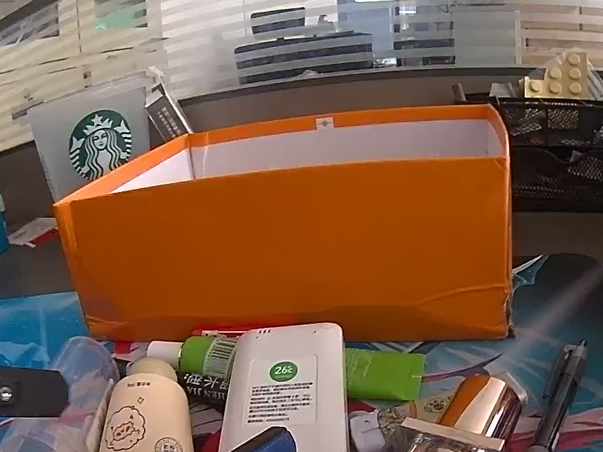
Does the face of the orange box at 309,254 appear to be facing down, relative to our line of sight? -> yep
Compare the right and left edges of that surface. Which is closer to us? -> right
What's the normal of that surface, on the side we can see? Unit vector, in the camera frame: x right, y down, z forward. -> x=-0.29, y=0.35, z=-0.89
